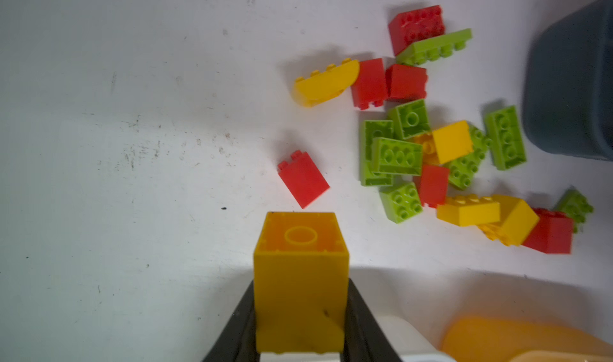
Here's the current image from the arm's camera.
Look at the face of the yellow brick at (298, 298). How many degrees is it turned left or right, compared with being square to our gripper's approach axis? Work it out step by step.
Normal (right, down, forward): x=0.04, y=0.23, z=-0.97
Fingers: x=-0.03, y=-0.50, z=0.87
Result: 0 deg
